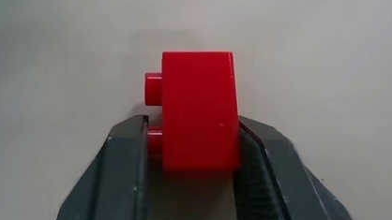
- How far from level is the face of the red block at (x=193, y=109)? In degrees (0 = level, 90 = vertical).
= 5°.
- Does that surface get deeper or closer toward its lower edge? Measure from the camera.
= Closer.
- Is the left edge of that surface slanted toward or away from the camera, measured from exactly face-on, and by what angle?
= 1° toward the camera.
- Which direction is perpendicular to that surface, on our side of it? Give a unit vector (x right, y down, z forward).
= (0.03, -0.28, -0.96)
